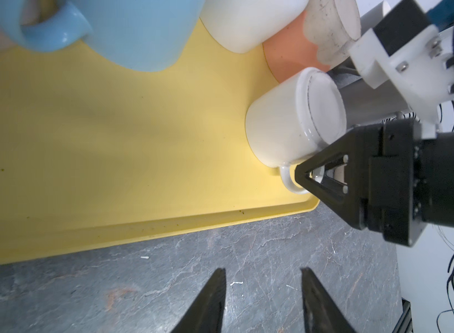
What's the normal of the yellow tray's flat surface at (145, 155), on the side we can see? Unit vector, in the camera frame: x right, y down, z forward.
x=0.50, y=-0.12, z=-0.86
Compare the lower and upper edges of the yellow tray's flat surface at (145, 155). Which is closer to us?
The lower edge.
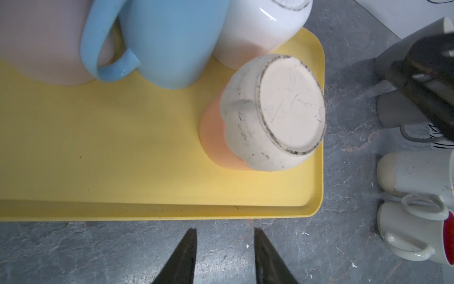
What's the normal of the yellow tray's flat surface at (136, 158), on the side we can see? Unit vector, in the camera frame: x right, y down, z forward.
x=0.43, y=-0.12, z=-0.90
